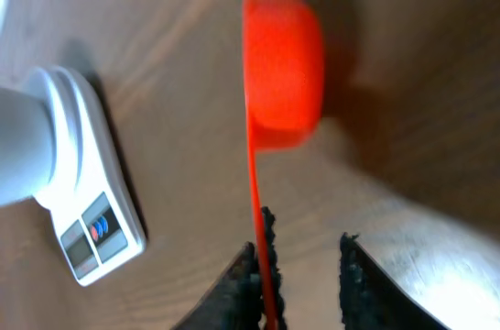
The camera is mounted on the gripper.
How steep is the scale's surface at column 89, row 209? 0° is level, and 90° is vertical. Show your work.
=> Normal (right, down, forward): x=-0.62, y=0.20, z=-0.76
Up: x=-0.68, y=0.07, z=-0.73
Result: 8 degrees
